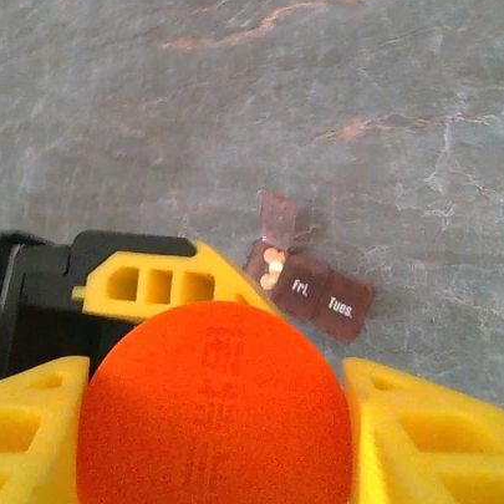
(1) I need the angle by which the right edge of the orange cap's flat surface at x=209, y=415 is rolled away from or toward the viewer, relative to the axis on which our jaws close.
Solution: 4° away
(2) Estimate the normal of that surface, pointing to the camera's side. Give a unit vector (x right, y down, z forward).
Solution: (0.13, -0.30, -0.94)
